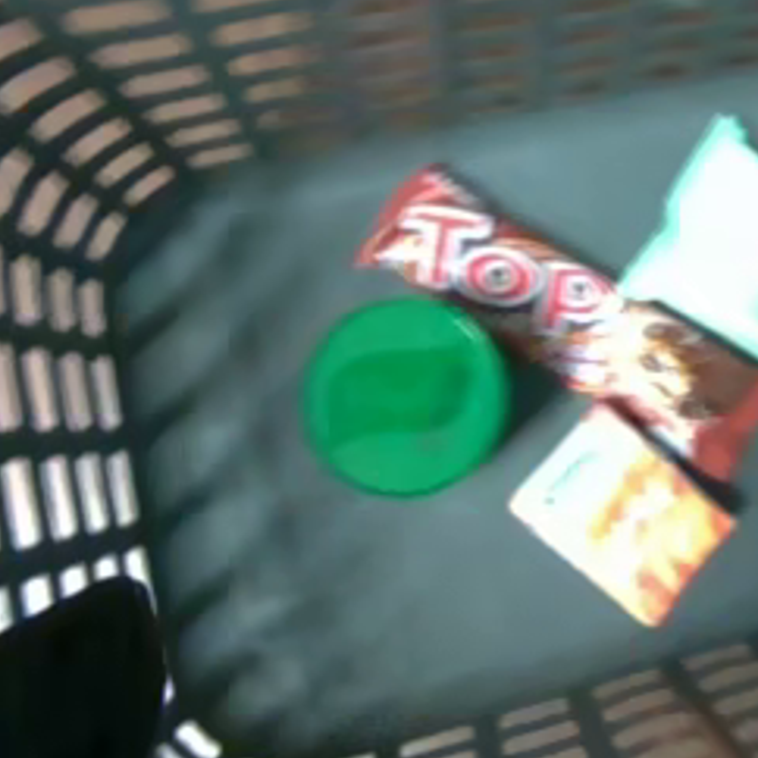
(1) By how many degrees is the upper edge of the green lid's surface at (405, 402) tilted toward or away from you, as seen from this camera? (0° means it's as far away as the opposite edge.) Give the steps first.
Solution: Normal (right, down, forward): x=-0.06, y=-0.10, z=-0.99
Result: 5 degrees away from me
